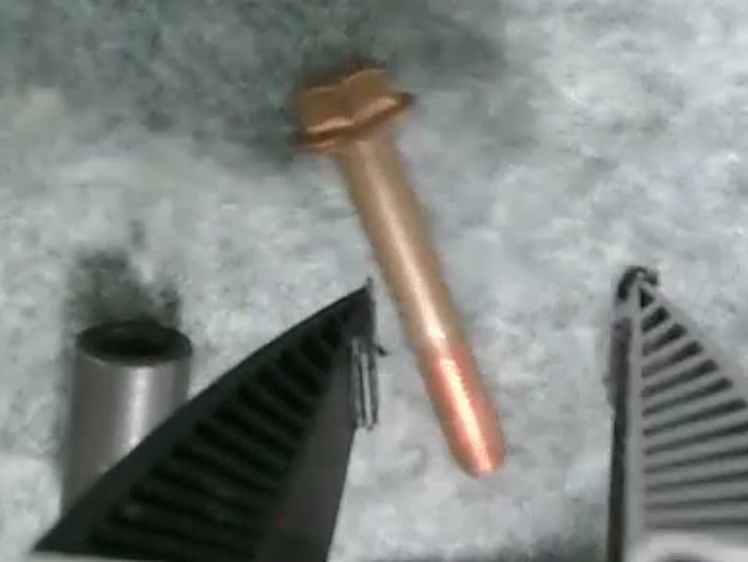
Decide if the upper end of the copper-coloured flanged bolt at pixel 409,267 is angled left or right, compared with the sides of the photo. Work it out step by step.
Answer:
Ends: upper 331,71; lower 490,472
Result: left
